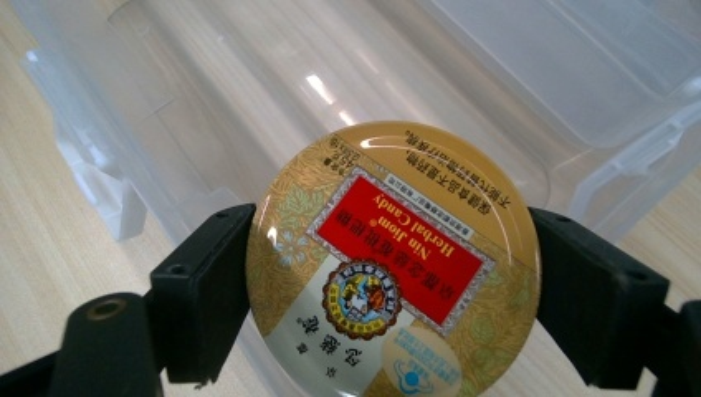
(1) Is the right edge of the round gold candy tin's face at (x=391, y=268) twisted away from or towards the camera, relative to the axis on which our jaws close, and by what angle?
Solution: Towards the camera by 3 degrees.
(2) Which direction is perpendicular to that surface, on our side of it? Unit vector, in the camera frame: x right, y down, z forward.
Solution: [-0.05, -0.20, -0.98]
